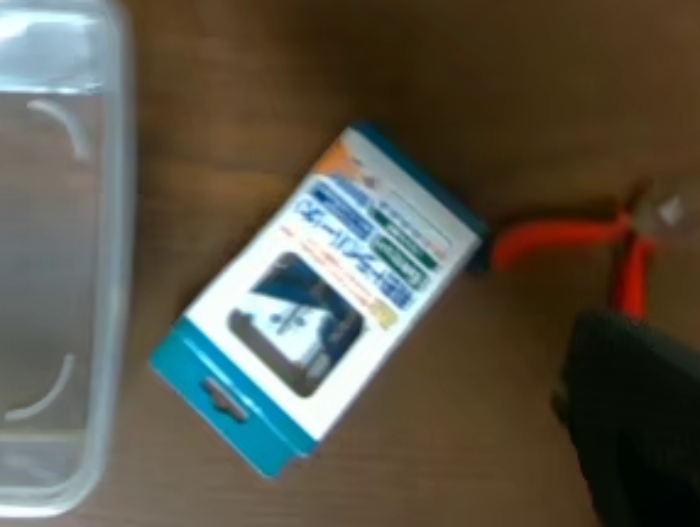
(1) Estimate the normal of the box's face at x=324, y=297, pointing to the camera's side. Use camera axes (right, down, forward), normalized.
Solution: (0.24, -0.07, -0.97)
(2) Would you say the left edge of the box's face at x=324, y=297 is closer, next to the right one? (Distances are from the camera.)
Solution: yes
